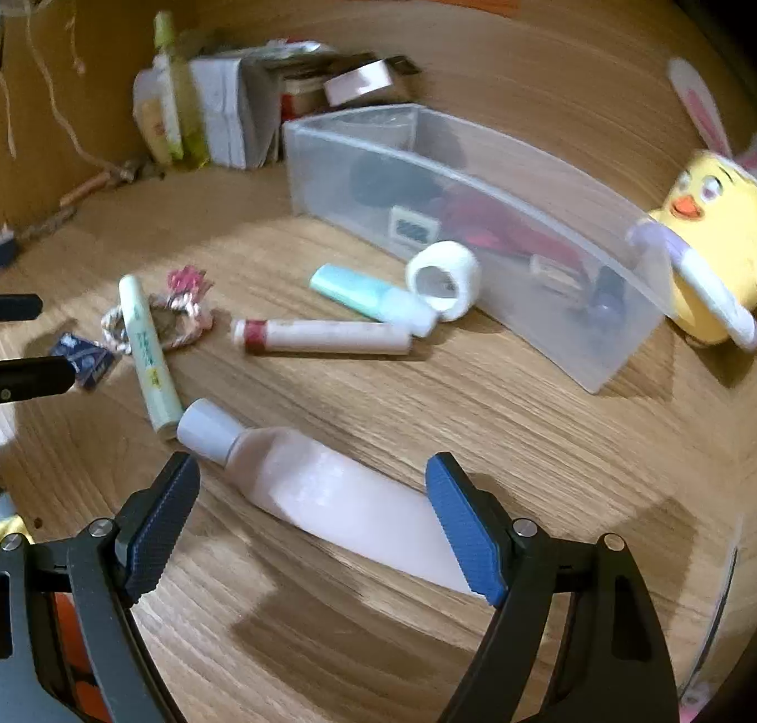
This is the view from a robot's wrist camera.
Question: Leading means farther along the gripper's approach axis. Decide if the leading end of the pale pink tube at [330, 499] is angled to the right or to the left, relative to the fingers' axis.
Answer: To the left

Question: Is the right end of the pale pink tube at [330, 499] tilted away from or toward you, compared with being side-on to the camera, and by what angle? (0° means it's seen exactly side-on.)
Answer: 3 deg toward me

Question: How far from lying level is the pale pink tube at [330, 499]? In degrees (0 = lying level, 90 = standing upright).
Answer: 4 deg

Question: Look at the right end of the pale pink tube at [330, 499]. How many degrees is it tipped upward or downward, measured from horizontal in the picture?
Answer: 28 deg downward

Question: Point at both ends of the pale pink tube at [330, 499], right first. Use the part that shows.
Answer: [482, 569] and [185, 412]

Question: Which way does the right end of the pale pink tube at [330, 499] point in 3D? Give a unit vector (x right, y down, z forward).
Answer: (0.90, 0.42, -0.10)

